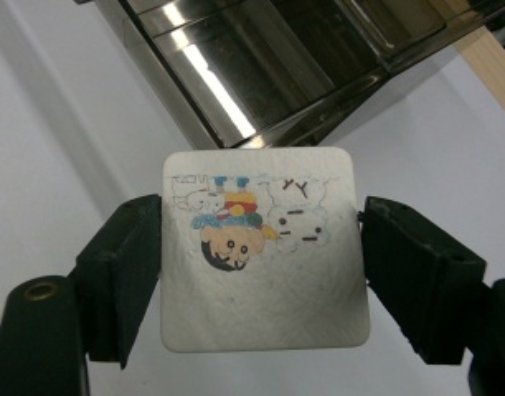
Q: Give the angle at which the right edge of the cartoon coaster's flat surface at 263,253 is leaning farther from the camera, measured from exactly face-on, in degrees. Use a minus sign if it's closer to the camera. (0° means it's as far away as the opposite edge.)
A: 5
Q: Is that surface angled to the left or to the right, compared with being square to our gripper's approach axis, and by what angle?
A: 1° to the left
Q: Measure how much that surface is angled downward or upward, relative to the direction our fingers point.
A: 28° upward
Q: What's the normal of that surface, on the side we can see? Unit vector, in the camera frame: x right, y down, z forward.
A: (0.06, -0.18, -0.98)
